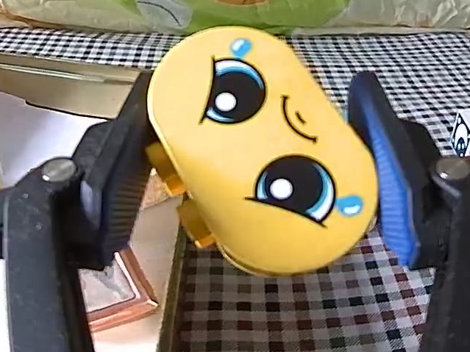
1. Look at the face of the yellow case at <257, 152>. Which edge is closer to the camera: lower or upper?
lower
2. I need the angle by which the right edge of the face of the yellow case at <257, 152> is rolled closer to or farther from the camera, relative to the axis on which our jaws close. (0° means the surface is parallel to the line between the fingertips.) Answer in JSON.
{"direction": "farther", "degrees": 1}
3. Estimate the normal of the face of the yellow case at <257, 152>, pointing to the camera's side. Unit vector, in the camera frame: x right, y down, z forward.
[-0.01, -0.21, -0.98]
